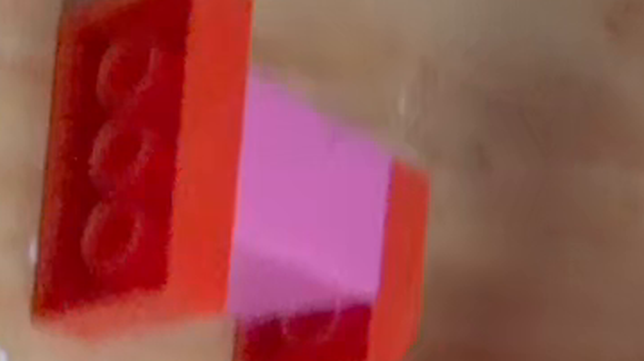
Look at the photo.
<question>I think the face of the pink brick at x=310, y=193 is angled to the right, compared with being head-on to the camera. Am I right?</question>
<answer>Yes.</answer>
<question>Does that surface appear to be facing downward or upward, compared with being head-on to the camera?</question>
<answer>Upward.</answer>
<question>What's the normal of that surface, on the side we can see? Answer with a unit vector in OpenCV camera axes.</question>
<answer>[0.88, -0.19, -0.44]</answer>
